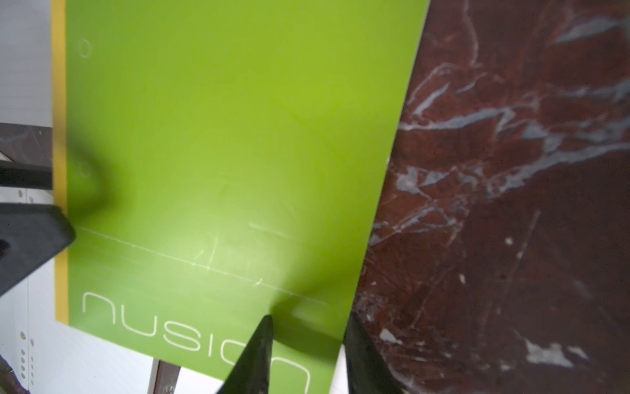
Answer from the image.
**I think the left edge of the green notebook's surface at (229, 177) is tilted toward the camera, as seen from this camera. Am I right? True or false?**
false

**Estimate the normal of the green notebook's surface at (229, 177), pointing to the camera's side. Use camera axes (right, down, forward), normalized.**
x=-0.11, y=0.18, z=-0.98

